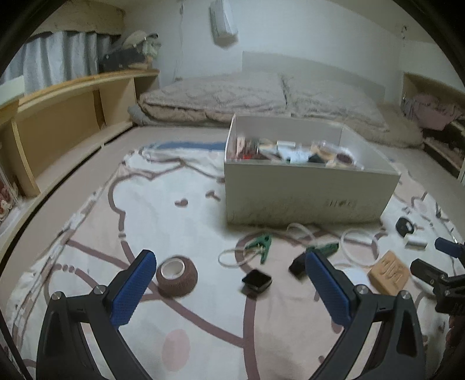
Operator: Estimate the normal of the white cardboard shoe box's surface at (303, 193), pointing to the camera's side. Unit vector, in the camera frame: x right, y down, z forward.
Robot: (-0.06, 0.60, -0.80)
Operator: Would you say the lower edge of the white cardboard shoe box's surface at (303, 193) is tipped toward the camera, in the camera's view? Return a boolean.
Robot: false
